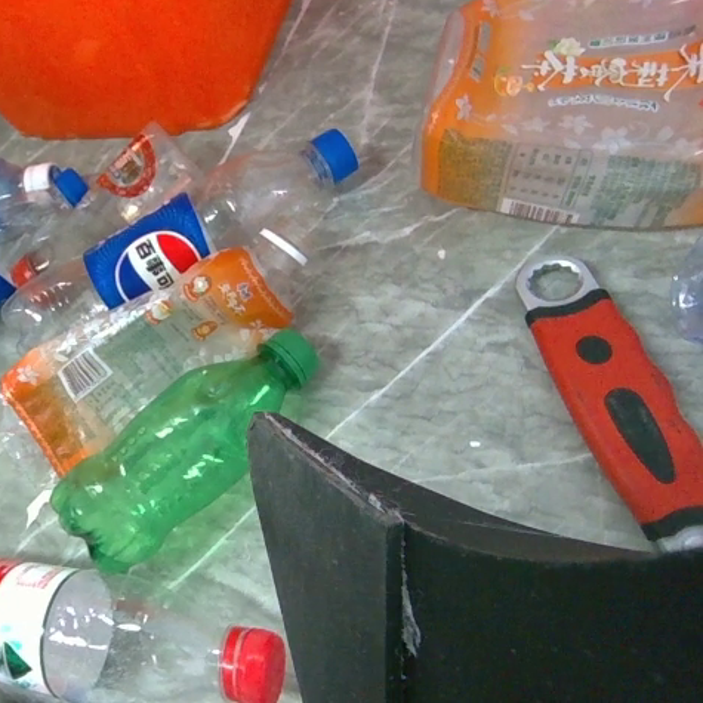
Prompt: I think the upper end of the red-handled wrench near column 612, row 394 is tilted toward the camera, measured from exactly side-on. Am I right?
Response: nope

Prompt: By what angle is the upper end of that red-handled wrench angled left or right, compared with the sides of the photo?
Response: left by 26 degrees

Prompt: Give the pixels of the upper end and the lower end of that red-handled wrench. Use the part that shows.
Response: column 546, row 258 and column 689, row 548

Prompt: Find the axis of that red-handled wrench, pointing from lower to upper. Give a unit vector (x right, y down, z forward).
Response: x=-0.20, y=-0.86, z=0.48

